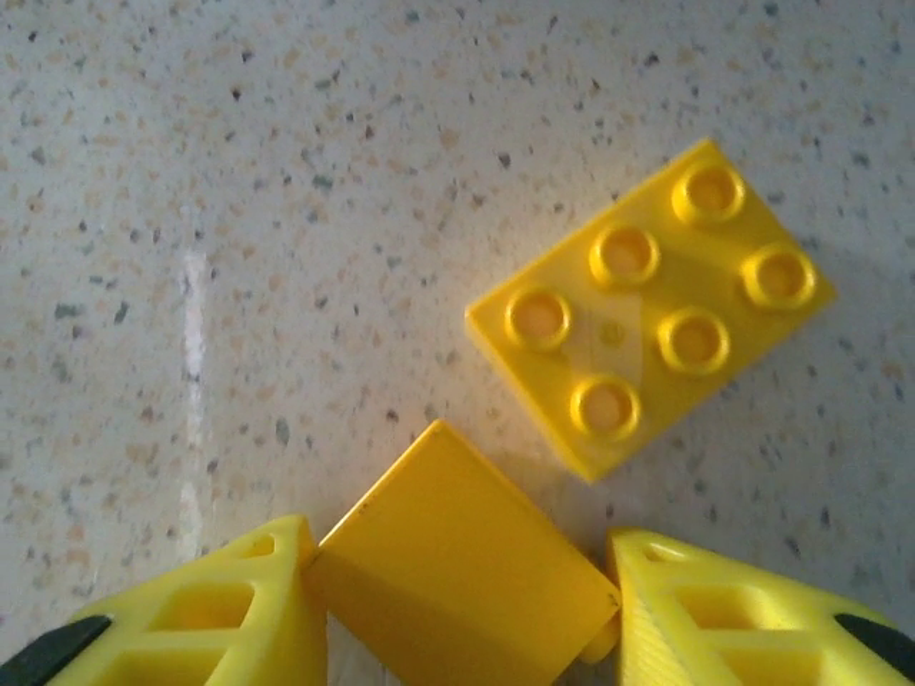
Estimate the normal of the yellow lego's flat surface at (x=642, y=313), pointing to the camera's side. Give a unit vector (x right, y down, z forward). (-0.02, -0.14, -0.99)
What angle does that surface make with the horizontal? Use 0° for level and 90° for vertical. 0°.
